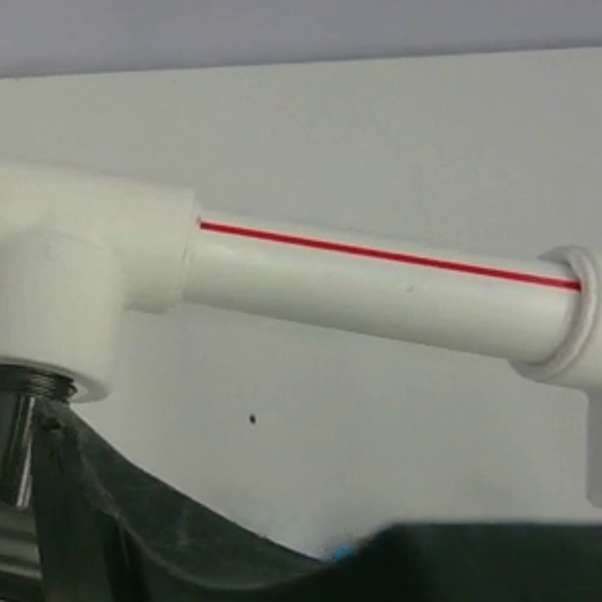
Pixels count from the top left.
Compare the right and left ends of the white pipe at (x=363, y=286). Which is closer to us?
The left end
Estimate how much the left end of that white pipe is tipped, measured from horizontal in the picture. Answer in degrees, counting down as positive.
-10
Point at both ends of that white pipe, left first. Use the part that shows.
(x=190, y=254) and (x=571, y=324)
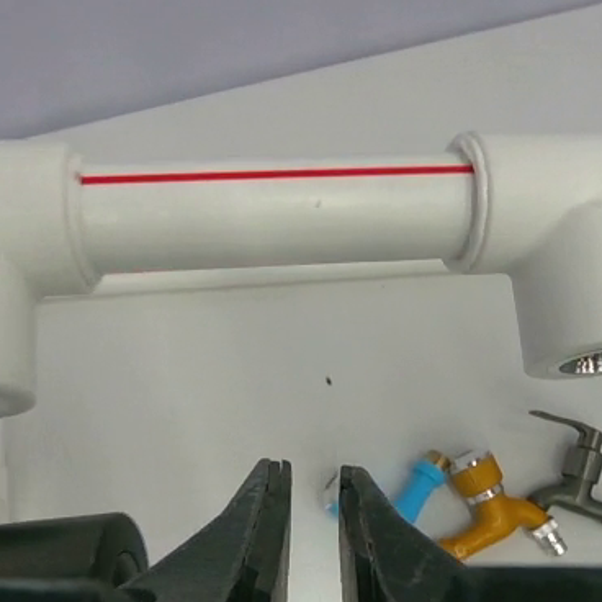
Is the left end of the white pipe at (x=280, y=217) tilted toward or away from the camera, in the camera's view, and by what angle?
3 degrees toward the camera
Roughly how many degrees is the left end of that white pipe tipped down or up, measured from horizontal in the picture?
3 degrees down
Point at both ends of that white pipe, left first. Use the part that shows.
(x=82, y=226) and (x=473, y=208)
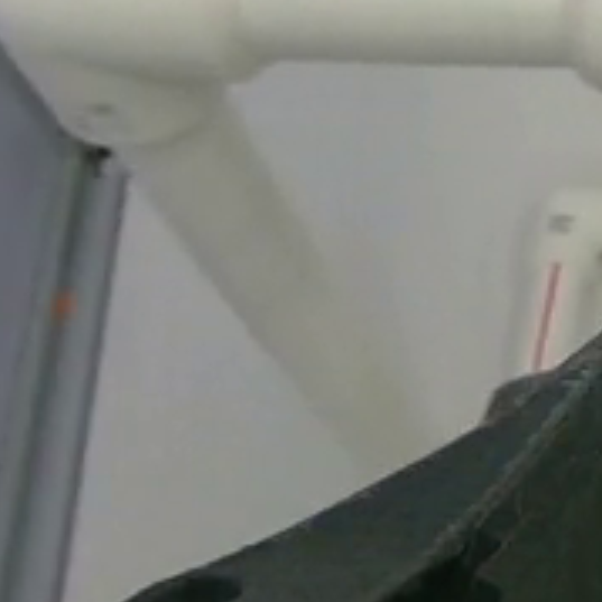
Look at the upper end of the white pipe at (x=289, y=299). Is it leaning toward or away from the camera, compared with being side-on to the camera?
Toward the camera
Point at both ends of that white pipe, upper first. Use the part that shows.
(x=170, y=126) and (x=403, y=463)
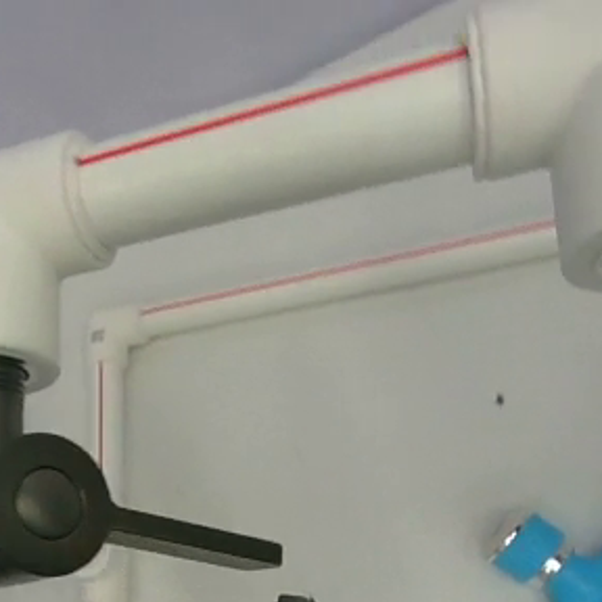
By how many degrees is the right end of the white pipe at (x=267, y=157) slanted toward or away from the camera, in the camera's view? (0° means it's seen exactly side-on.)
9 degrees toward the camera
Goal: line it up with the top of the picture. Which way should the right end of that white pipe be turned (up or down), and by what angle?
Turn it 14 degrees down
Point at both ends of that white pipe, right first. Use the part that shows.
(x=472, y=105) and (x=83, y=204)
